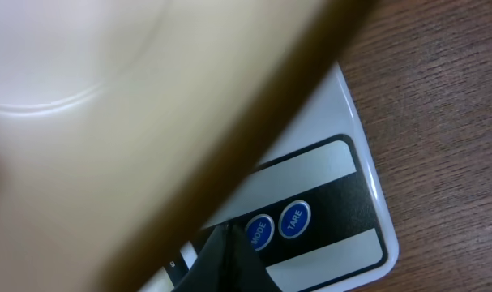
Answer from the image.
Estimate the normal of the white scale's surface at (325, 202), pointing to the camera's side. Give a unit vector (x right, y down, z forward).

(0.04, 0.16, -0.99)

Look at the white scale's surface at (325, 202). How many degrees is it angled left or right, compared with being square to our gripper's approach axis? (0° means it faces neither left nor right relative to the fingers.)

0 deg.

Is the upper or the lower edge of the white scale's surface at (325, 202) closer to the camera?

Upper.

